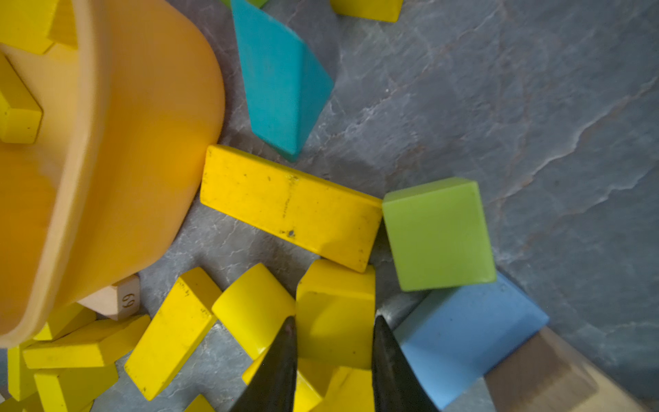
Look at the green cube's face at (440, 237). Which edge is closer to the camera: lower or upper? Upper.
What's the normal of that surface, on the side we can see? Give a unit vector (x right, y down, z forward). x=-0.29, y=0.15, z=-0.94
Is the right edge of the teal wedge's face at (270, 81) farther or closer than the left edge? Closer.
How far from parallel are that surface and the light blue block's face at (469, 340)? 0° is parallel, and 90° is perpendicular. 45 degrees.
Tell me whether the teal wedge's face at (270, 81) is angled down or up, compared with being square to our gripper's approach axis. Down.
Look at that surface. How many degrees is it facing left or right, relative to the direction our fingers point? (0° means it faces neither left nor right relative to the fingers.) 34 degrees left.
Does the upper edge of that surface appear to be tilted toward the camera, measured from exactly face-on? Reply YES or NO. YES
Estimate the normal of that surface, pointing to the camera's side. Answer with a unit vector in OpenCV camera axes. x=-0.53, y=0.70, z=-0.48
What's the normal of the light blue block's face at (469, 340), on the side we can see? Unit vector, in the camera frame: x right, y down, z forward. x=-0.27, y=0.15, z=-0.95
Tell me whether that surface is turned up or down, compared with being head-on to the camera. Down.
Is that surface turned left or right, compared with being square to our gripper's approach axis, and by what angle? 16 degrees left.
